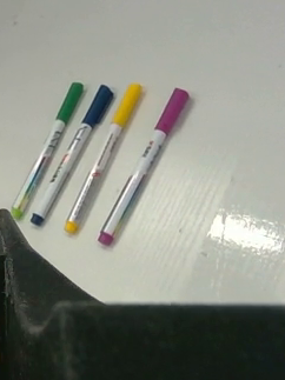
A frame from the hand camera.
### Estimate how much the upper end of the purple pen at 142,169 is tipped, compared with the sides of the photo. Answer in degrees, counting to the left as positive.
-28

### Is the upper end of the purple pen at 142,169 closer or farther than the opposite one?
farther

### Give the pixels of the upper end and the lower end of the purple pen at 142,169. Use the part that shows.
183,90 and 103,244

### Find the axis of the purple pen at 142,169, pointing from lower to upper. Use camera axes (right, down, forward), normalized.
(0.43, -0.86, 0.26)

